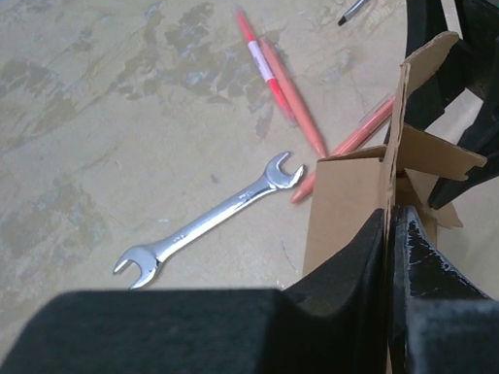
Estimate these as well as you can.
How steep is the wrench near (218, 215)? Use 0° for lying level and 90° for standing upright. 0 deg
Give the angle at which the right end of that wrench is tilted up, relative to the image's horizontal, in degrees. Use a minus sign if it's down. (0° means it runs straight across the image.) 33
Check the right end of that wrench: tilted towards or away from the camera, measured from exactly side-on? towards
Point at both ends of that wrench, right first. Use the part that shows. (300, 162) and (118, 279)
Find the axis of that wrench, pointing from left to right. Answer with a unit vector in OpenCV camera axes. x=0.81, y=-0.54, z=-0.20
